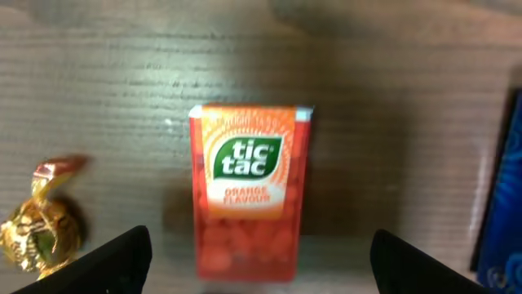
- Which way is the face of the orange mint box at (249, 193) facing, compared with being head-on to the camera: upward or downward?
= Down.
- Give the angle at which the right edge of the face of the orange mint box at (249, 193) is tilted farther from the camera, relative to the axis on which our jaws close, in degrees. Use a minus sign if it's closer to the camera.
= 4
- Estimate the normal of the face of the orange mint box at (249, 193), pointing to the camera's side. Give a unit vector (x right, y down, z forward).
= [0.02, 0.26, -0.96]
